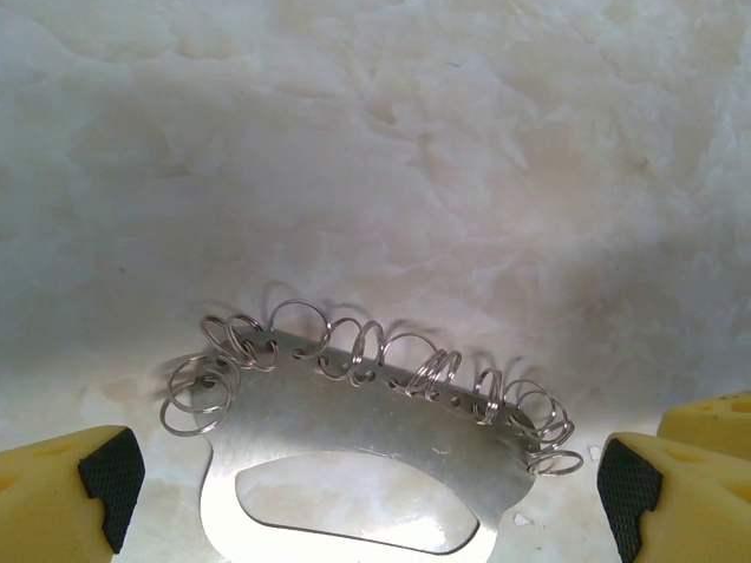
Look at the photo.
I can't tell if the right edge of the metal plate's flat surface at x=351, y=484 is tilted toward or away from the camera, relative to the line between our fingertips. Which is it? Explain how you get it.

Normal (right, down, forward): x=0.39, y=-0.09, z=-0.92
Line between the fingertips: x=1.00, y=0.01, z=0.02
Result: away

